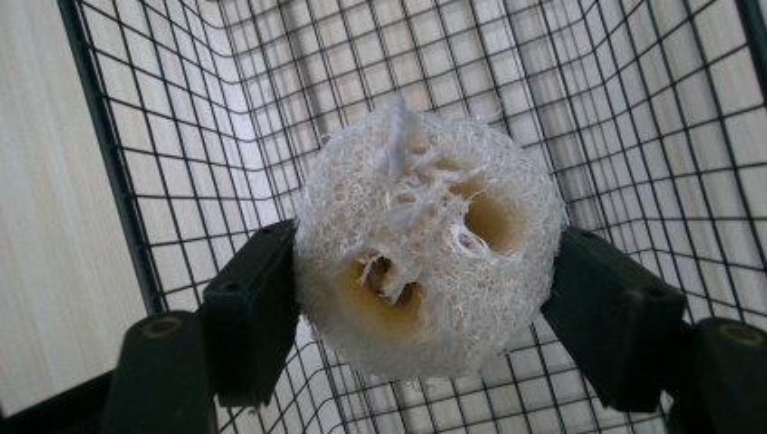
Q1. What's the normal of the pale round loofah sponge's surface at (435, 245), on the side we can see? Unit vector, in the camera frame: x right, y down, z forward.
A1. x=-0.04, y=0.13, z=-0.99

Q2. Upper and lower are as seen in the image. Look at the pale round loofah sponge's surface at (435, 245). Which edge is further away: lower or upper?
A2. Lower

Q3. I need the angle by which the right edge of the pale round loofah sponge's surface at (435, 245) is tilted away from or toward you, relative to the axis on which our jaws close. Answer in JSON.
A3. {"direction": "toward", "degrees": 3}

